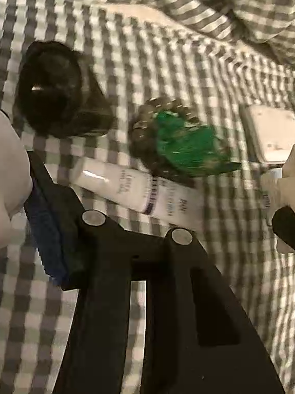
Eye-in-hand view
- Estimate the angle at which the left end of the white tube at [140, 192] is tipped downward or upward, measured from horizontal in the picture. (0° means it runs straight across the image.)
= 20° up
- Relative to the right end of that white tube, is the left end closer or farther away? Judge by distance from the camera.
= closer
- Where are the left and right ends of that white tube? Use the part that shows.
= [75, 168] and [205, 214]
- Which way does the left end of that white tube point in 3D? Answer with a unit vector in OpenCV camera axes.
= (-0.75, -0.28, -0.60)
